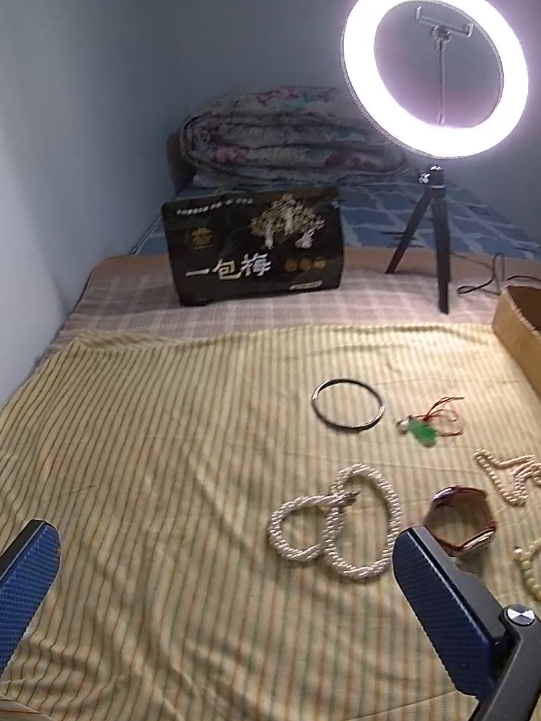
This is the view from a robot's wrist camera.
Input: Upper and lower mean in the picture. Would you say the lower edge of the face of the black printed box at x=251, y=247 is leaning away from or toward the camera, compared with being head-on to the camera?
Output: Away.
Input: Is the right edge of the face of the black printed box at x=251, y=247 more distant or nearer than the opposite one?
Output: More distant.
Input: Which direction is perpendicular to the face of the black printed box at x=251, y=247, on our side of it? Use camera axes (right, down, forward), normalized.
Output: x=0.20, y=0.43, z=-0.88
